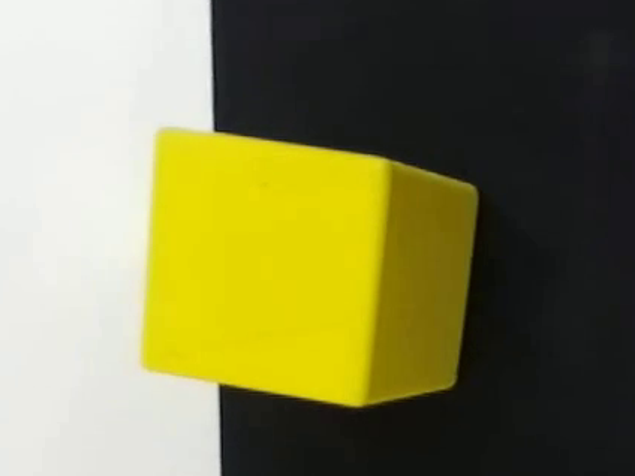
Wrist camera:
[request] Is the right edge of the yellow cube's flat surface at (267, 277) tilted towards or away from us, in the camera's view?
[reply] Towards us.
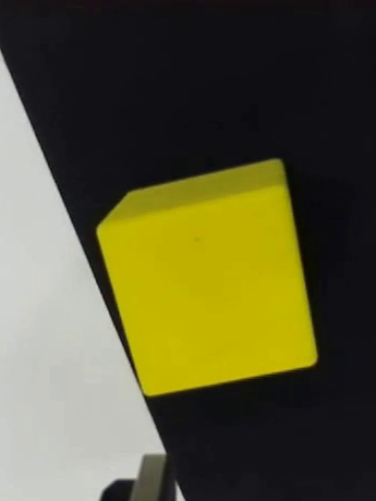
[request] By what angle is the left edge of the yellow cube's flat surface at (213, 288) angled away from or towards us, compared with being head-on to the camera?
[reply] 5° away from us.
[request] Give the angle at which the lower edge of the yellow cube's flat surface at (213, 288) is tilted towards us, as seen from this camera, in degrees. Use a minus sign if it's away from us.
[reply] -17
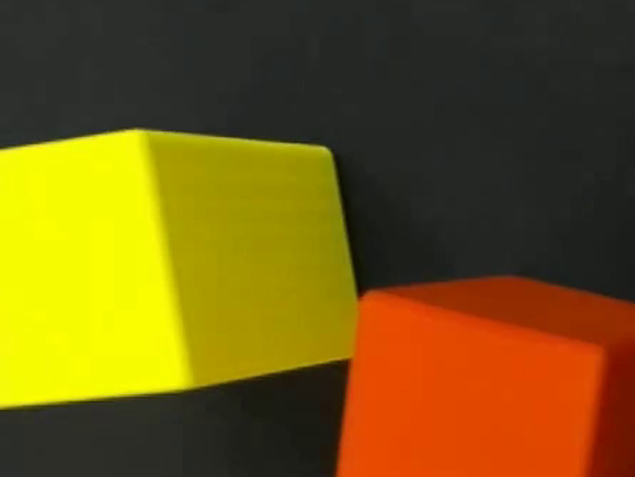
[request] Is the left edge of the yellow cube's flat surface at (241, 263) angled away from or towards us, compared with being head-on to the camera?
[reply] Towards us.
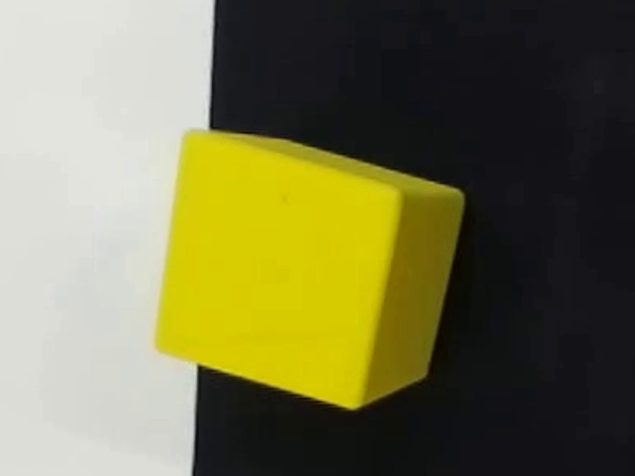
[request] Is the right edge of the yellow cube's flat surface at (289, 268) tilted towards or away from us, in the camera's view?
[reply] Towards us.
